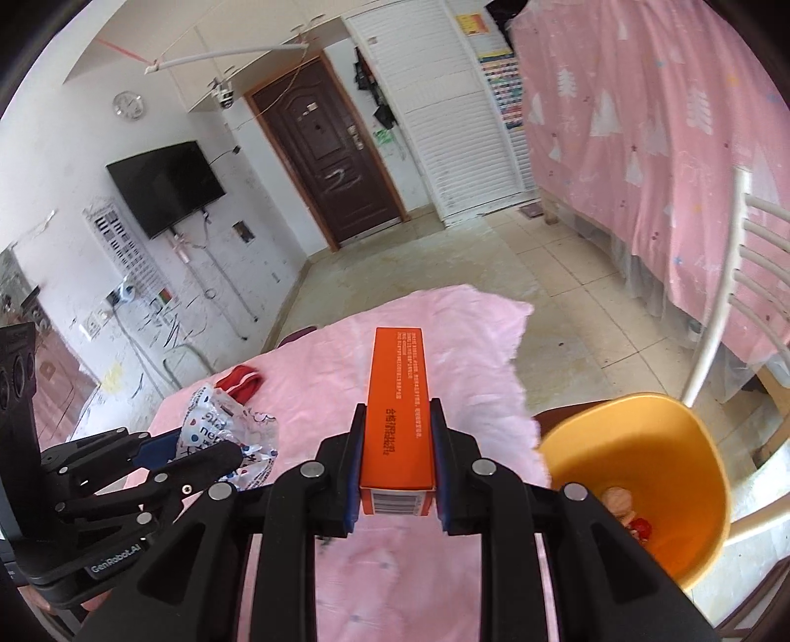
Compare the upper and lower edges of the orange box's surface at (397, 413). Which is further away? upper
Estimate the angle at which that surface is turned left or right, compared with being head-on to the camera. 0 degrees
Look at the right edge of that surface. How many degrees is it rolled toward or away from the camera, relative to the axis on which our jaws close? 0 degrees
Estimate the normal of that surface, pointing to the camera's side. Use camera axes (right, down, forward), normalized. x=0.00, y=-0.83, z=-0.55
